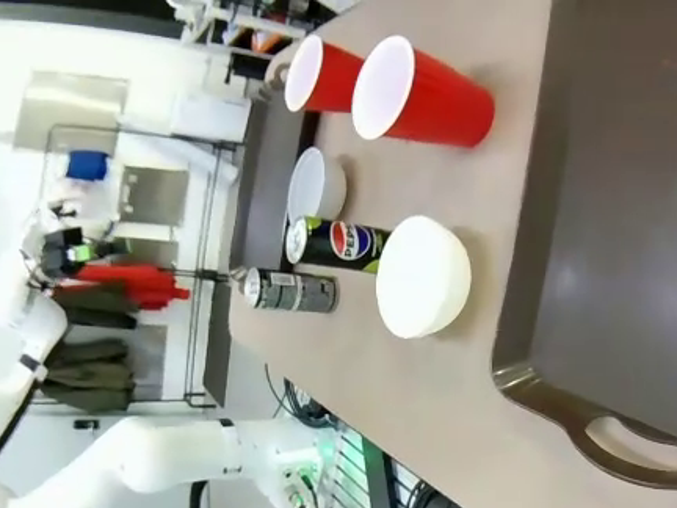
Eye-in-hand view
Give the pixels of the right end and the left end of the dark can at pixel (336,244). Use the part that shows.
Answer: (386,253) and (287,236)
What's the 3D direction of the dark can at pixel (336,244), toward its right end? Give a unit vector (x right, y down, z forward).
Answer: x=0.92, y=0.15, z=0.37
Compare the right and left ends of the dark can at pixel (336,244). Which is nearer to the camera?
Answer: Left
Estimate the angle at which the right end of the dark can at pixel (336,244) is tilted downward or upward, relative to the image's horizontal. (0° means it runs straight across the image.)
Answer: 9 degrees down
